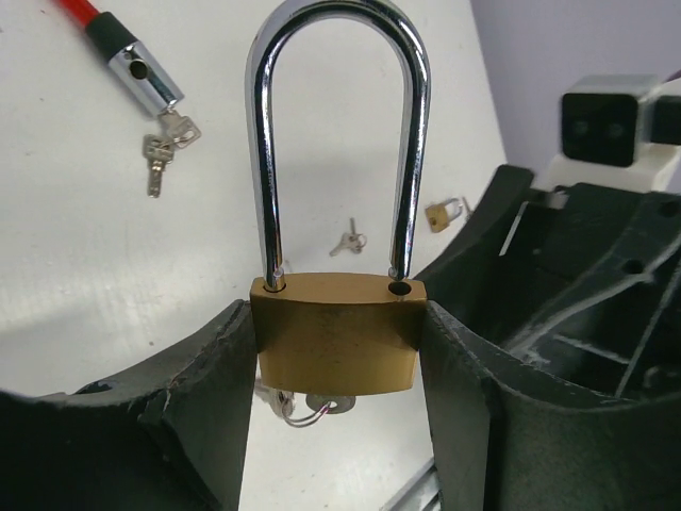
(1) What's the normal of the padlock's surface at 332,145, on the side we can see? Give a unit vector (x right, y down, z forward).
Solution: (0.70, -0.15, -0.70)
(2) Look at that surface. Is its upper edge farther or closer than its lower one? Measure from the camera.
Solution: farther
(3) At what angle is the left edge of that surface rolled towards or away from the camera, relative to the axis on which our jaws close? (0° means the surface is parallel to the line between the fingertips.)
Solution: 45° towards the camera
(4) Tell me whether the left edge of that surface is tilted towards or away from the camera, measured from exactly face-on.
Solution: towards the camera
